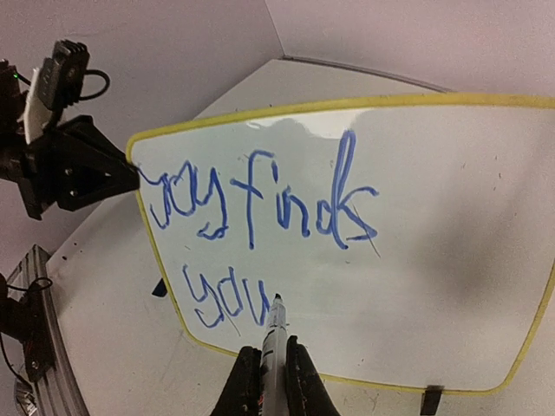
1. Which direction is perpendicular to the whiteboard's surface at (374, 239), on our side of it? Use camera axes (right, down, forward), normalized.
[-0.40, 0.37, -0.84]
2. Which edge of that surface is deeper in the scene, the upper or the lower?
the lower edge
